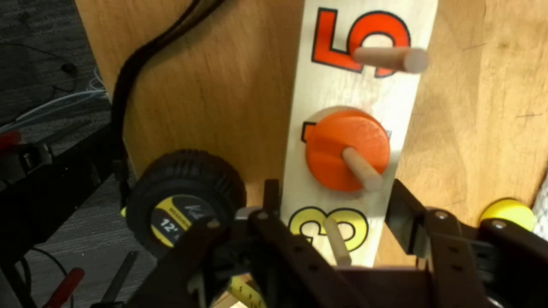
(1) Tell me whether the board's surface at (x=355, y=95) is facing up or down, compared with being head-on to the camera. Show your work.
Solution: Normal (right, down, forward): x=0.00, y=0.33, z=-0.94
Result: Down
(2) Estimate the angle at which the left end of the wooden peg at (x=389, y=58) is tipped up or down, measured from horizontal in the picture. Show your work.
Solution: Ends: left (x=352, y=55); right (x=428, y=62)
Result: Up by 5 degrees
